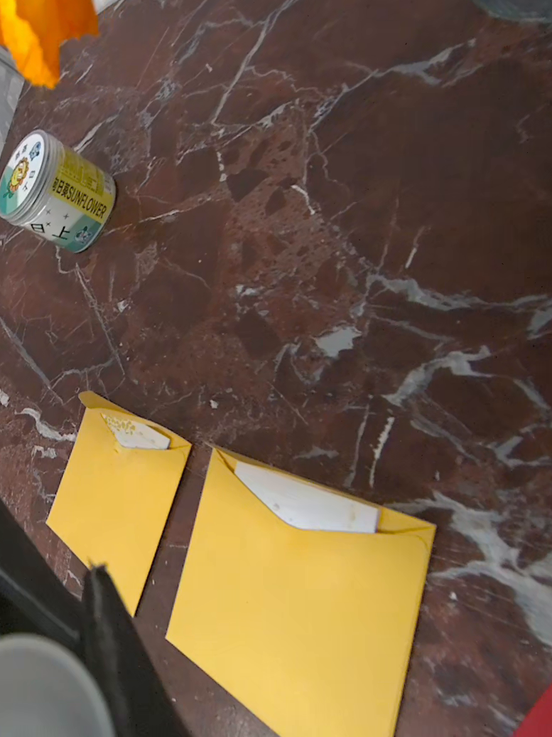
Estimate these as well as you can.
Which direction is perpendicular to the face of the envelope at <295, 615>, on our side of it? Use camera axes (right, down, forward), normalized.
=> [-0.49, -0.23, -0.84]
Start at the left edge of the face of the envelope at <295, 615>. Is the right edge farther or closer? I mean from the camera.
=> closer
